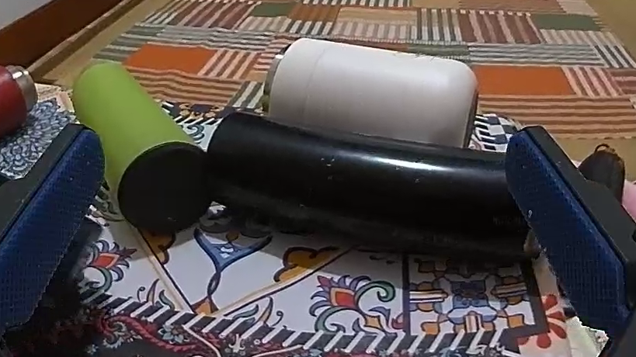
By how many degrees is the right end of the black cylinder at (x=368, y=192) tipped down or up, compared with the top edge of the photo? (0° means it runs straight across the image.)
12 degrees down
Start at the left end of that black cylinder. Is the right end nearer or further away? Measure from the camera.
nearer
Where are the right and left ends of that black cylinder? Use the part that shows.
(x=532, y=218) and (x=206, y=151)
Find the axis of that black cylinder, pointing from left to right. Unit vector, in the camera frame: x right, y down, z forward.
(0.94, 0.23, -0.27)
